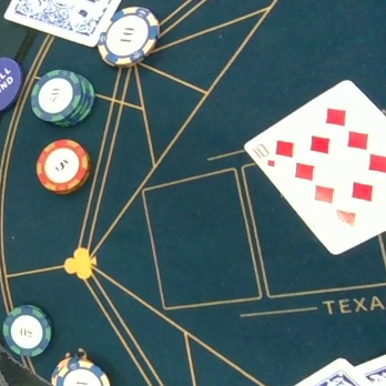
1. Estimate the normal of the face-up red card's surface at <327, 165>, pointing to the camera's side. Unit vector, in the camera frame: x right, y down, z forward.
(-0.07, -0.15, -0.99)
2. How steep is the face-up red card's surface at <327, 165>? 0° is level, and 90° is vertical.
0 degrees
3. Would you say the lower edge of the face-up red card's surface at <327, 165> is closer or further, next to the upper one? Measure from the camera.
closer
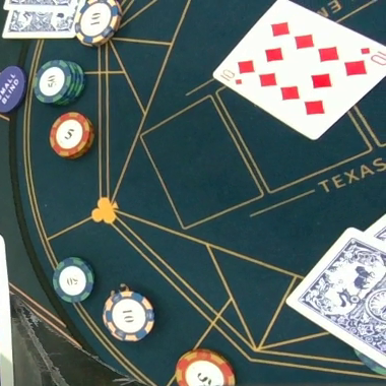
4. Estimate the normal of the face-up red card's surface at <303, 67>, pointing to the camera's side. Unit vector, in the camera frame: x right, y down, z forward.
(-0.23, -0.12, -0.97)
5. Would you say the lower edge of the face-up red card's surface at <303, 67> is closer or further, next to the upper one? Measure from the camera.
closer
